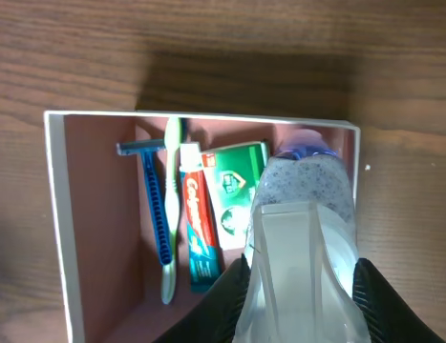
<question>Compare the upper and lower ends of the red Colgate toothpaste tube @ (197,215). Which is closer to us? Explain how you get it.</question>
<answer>Ends: lower (208,290); upper (188,142)
Axis, upper to lower (right, down, forward): [0.09, 0.96, 0.28]
Result: upper</answer>
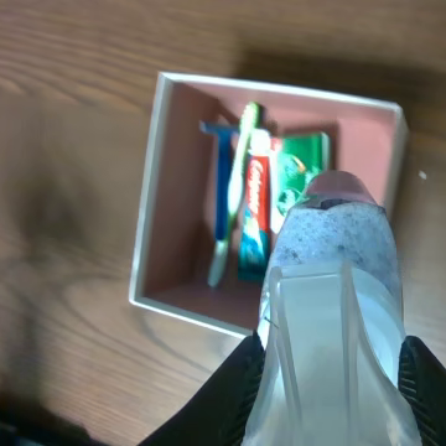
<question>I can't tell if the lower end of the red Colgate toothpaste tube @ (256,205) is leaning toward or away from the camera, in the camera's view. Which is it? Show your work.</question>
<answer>Ends: lower (252,280); upper (261,130)
Axis, upper to lower (right, down, forward): [-0.03, 0.97, 0.22]
Result: away</answer>
